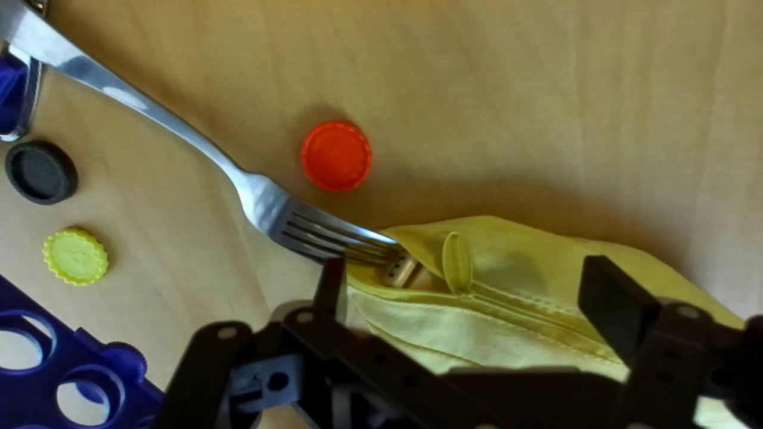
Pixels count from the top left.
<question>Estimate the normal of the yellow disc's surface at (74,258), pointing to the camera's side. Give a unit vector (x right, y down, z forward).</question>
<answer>x=-0.11, y=0.36, z=-0.92</answer>
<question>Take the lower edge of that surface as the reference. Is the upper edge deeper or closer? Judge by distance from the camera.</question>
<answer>Closer</answer>
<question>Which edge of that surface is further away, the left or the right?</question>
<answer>Left</answer>
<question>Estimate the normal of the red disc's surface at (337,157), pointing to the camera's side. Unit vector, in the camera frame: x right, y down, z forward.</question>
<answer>x=-0.08, y=0.34, z=-0.94</answer>
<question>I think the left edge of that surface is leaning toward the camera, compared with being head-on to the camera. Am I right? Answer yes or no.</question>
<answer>No</answer>
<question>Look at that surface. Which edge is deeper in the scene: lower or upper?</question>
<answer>Lower</answer>
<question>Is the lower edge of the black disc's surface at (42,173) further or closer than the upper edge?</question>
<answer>Further</answer>
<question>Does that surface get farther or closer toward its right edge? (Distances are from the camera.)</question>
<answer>Closer</answer>
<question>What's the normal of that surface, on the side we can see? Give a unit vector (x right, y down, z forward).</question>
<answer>x=-0.15, y=0.39, z=-0.91</answer>
